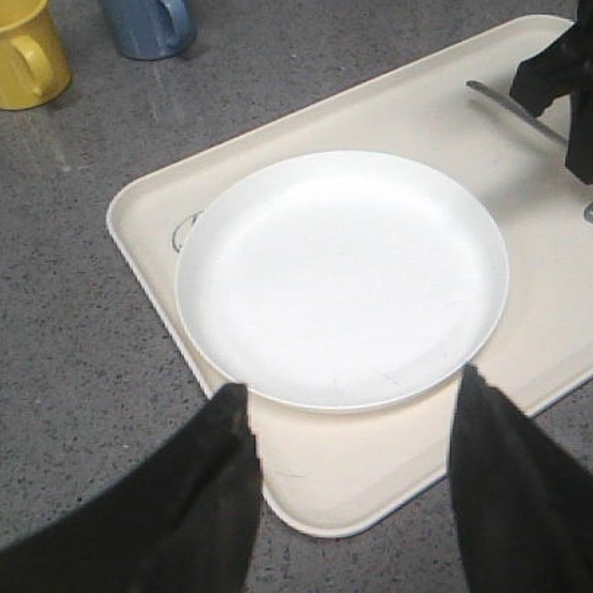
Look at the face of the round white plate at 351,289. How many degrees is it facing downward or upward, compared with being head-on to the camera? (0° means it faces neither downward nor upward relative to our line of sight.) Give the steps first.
Normal (right, down, forward): x=-0.12, y=-0.61, z=-0.78
Result: upward by 38°

